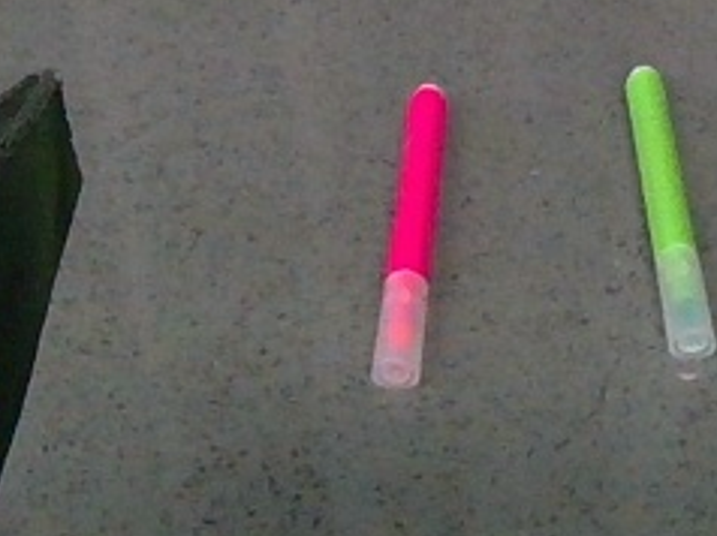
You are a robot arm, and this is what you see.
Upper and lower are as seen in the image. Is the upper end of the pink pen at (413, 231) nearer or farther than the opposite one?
Farther
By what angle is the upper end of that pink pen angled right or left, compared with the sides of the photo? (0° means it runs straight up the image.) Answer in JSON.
{"direction": "right", "degrees": 7}
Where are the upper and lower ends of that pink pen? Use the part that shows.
(430, 85) and (394, 388)
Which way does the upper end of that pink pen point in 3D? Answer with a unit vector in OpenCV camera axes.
[0.12, -0.76, 0.64]
